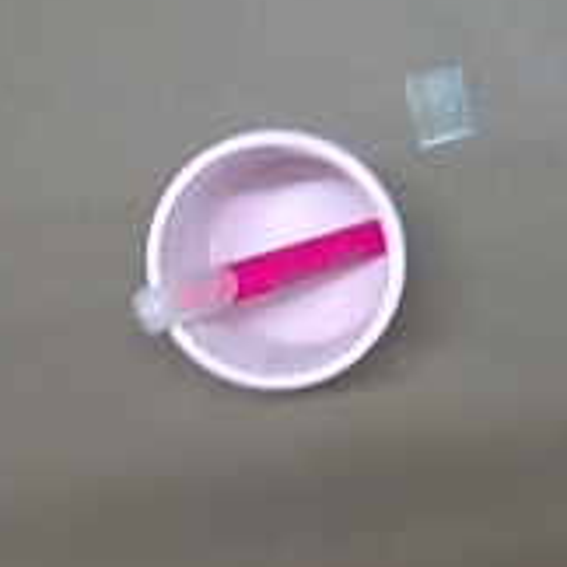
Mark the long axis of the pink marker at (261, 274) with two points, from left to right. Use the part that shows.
(135, 315) and (384, 233)
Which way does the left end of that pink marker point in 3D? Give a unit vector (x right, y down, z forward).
[-0.67, 0.23, -0.70]
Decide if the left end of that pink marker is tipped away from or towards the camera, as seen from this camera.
Towards
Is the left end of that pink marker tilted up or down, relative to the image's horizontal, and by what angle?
Down by 18 degrees
